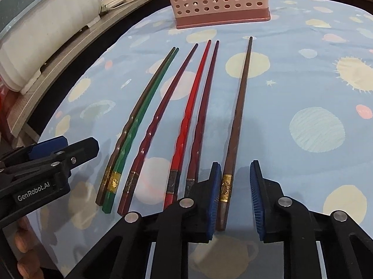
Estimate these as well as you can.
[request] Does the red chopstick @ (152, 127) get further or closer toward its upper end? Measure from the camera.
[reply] Further.
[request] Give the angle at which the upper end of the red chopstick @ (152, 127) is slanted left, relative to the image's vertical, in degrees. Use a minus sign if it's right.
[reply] -24
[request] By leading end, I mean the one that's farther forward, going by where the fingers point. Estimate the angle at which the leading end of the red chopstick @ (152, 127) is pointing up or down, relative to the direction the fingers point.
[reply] 39° up.
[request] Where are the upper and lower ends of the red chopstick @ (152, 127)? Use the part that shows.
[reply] (197, 43) and (121, 215)
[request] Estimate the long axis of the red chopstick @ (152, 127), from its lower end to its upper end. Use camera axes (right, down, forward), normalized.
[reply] x=0.27, y=-0.84, z=0.46
